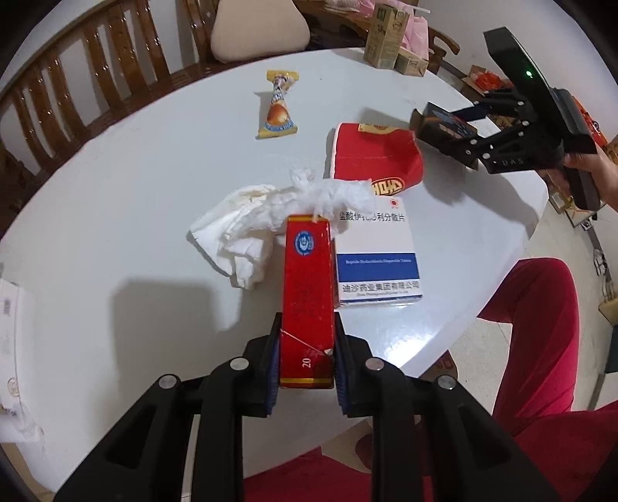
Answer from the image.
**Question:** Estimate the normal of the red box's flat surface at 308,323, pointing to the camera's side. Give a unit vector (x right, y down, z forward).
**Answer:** (-0.02, -0.58, -0.81)

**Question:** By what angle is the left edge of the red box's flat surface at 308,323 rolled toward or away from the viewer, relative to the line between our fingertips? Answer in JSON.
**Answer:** {"direction": "away", "degrees": 2}

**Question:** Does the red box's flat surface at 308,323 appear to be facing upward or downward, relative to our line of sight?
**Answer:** Up

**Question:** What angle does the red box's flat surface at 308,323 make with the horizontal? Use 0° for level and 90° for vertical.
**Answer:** 14 degrees

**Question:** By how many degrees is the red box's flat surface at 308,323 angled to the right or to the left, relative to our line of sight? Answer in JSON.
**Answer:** {"direction": "left", "degrees": 1}

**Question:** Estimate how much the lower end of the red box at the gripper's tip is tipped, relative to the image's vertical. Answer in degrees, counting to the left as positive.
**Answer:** 0

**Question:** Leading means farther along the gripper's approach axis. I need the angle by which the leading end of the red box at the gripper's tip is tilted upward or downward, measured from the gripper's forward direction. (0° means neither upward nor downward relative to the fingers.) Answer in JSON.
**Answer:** {"direction": "up", "degrees": 42}

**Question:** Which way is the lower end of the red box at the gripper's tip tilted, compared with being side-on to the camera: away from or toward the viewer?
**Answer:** Toward

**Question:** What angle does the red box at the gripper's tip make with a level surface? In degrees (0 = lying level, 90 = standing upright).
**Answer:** 13 degrees

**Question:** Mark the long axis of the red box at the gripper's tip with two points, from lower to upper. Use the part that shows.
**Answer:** 306,388 and 307,215

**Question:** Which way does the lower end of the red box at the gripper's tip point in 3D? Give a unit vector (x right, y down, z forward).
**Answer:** (0.00, 0.82, -0.57)

